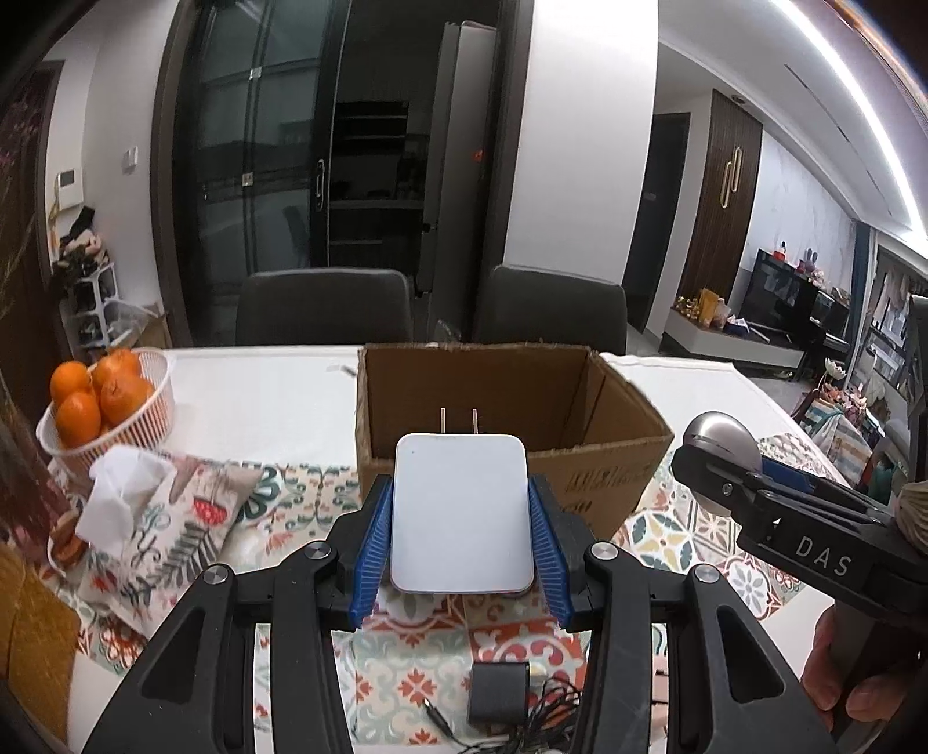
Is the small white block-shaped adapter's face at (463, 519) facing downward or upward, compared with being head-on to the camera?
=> upward
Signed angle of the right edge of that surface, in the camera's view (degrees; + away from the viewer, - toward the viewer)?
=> 8
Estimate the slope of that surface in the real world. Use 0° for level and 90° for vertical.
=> 28°
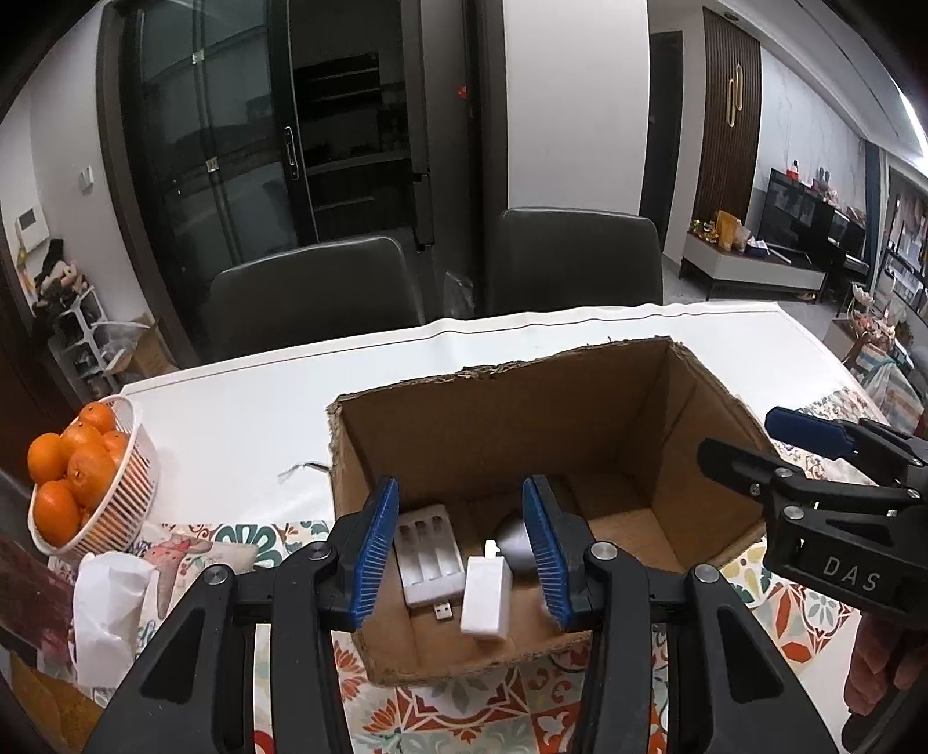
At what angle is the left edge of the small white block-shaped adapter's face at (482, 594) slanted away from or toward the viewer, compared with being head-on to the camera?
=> 3° away from the viewer
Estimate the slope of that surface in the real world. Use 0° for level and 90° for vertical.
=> 3°
